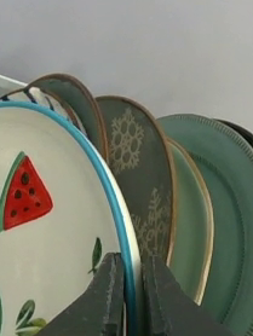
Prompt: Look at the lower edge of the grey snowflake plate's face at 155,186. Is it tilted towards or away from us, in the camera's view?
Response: Towards

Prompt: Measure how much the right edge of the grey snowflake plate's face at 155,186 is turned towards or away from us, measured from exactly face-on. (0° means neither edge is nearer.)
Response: Towards by 58°

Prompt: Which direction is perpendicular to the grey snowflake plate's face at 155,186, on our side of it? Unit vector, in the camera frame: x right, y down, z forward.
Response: (-0.87, -0.20, -0.46)

